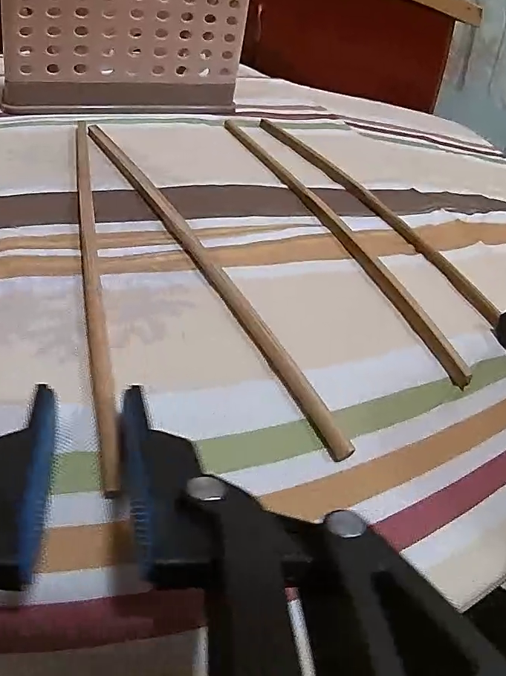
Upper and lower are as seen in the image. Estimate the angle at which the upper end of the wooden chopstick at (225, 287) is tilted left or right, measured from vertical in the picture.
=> Left by 38 degrees
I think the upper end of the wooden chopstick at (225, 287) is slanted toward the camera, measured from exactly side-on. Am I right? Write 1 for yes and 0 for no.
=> 0
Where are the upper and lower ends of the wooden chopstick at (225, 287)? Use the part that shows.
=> (90, 125) and (346, 457)
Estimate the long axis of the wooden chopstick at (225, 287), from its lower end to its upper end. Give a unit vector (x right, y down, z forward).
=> (-0.53, -0.71, 0.46)
